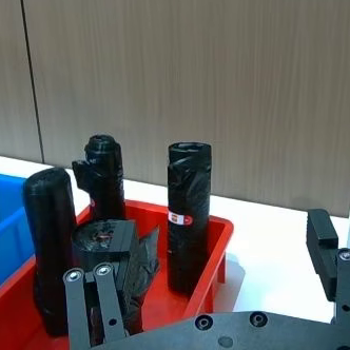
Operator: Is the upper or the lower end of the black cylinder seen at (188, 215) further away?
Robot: the lower end
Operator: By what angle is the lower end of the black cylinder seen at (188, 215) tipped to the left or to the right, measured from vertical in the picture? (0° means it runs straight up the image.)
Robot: to the left by 1 degree
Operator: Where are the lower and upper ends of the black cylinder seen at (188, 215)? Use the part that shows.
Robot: (186, 294) and (190, 142)
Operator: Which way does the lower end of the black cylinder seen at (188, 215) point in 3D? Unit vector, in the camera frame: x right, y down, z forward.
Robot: [-0.01, 0.93, 0.36]
